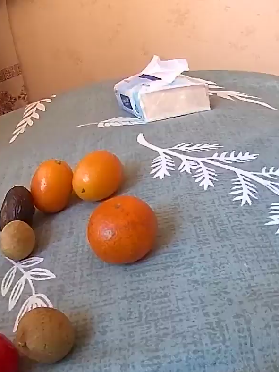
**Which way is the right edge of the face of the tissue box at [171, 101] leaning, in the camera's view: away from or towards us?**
away from us

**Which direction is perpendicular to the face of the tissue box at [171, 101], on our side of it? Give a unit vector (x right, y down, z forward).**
[0.29, 0.37, -0.88]

